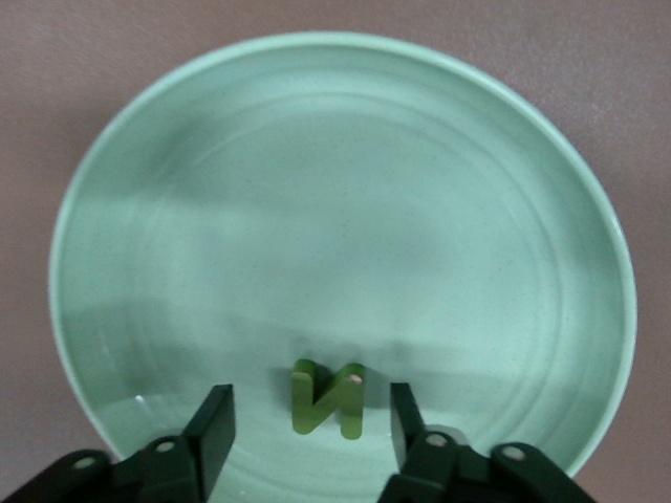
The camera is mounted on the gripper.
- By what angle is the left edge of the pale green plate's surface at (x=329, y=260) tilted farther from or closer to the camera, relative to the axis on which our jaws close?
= 7° farther
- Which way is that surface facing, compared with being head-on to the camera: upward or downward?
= down
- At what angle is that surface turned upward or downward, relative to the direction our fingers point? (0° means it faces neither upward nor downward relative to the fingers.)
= 11° down
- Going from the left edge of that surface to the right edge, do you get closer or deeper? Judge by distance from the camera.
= closer
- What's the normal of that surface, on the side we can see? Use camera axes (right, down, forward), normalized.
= (-0.12, 0.30, -0.95)
